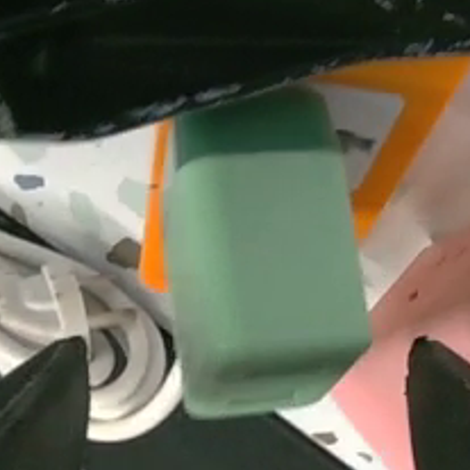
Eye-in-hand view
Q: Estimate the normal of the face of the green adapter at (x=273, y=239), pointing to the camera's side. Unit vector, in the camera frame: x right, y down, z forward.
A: (0.12, -0.27, -0.96)
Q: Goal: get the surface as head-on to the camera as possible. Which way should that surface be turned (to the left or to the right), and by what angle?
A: Turn it left by 9 degrees
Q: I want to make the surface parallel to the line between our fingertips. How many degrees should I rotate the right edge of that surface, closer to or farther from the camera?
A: Turn it closer to the camera by 8 degrees
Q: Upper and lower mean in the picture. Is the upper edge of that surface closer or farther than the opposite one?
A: Farther
